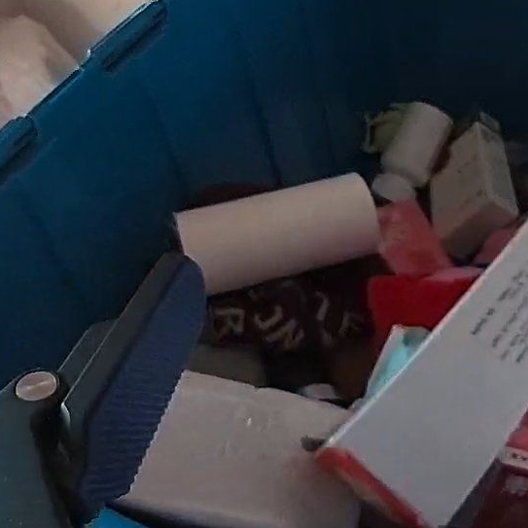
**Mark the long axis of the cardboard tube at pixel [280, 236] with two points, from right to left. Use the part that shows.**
[376, 208] and [184, 261]

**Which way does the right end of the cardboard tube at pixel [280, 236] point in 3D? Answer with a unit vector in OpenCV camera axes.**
x=0.95, y=-0.28, z=0.10

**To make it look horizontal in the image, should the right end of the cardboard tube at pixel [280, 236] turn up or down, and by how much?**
turn it 16° down

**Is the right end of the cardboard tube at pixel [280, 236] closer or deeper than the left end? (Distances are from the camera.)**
deeper

